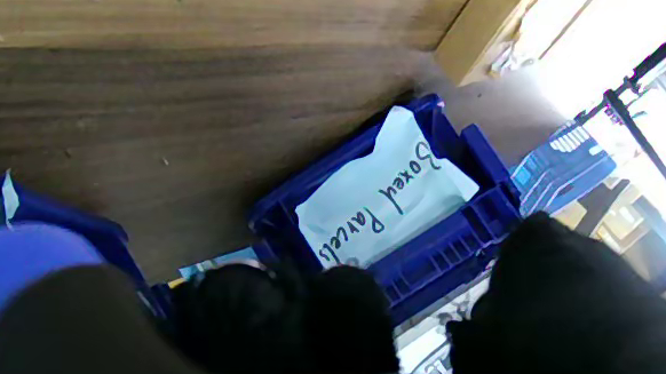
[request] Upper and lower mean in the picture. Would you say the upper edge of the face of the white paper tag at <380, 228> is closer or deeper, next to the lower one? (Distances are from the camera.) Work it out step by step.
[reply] Normal (right, down, forward): (-0.09, -0.22, -0.97)
Result: Deeper.
